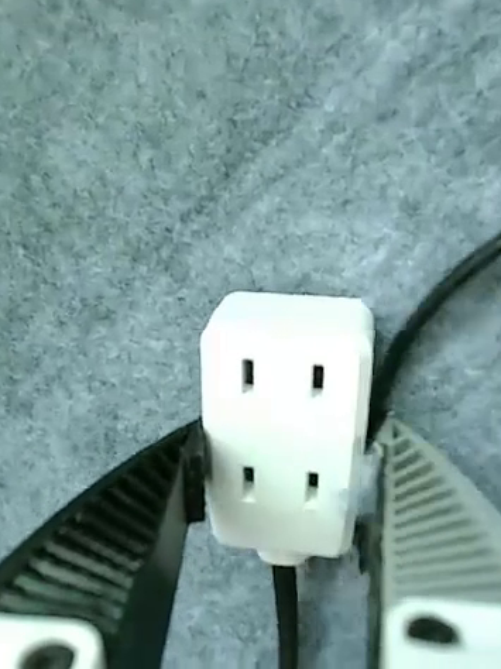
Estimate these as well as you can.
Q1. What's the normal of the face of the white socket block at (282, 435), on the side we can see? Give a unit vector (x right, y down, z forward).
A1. x=-0.31, y=0.38, z=-0.87

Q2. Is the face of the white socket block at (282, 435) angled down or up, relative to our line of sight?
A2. down

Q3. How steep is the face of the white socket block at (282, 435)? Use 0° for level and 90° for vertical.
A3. 4°

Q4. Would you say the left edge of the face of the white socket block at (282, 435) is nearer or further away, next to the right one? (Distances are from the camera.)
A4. further away

